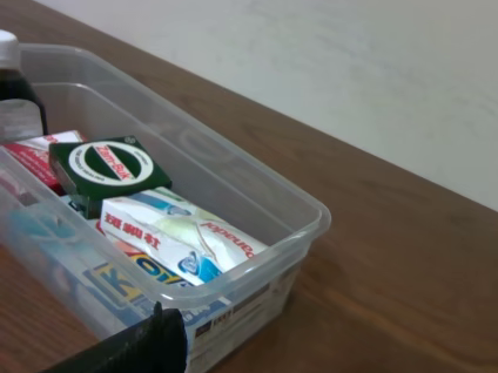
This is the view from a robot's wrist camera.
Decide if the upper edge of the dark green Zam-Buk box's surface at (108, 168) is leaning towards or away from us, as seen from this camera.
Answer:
away
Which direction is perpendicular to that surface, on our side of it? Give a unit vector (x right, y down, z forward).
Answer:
[0.24, -0.74, -0.63]
